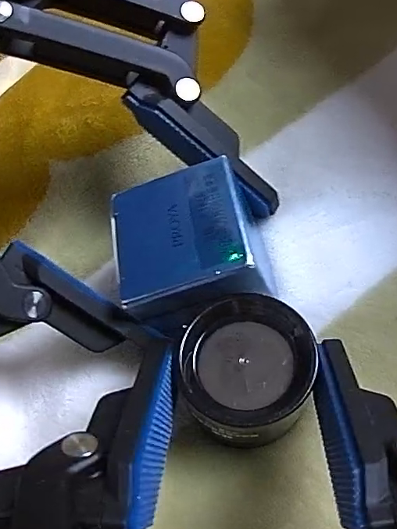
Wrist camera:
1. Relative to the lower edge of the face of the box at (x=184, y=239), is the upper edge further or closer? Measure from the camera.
further
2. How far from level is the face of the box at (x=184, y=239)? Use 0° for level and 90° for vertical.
10 deg
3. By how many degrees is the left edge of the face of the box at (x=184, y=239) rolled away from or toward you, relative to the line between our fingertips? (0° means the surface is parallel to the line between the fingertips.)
12 deg away
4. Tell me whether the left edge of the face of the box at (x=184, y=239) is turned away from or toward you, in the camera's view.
away
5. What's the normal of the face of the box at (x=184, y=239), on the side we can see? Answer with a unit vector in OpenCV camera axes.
x=-0.28, y=-0.49, z=-0.83
